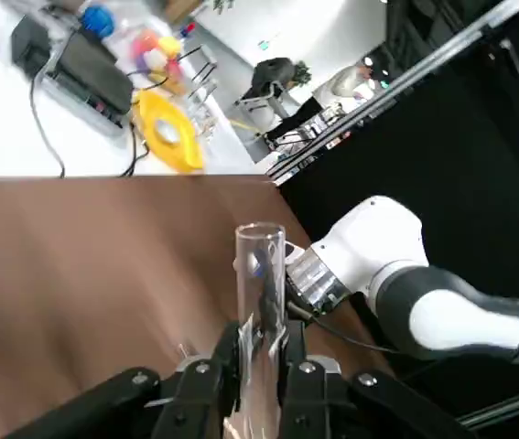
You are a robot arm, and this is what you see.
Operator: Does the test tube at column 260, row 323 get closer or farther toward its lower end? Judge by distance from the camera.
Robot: farther
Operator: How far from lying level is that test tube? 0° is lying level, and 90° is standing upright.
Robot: 36 deg
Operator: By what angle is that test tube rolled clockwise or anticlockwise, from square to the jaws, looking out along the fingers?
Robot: 2 deg clockwise
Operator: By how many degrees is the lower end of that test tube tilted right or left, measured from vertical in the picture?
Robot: 1 deg left
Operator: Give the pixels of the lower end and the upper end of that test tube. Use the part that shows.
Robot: column 258, row 438 and column 261, row 223
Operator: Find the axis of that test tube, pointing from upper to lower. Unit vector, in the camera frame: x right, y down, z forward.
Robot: [-0.02, 0.99, 0.12]
